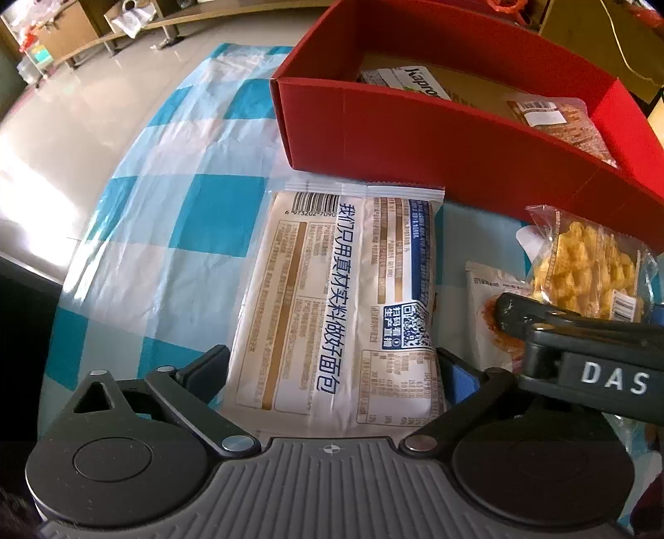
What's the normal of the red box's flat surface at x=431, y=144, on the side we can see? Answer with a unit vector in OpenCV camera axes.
[-0.24, 0.90, -0.36]

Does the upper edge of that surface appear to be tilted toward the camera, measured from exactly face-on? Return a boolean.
true

